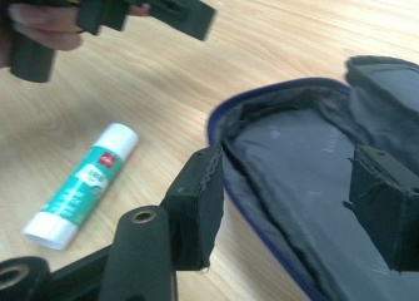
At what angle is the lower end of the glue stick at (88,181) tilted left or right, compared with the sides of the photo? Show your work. Ends: lower (41,244); upper (128,128)
Result: 37° left
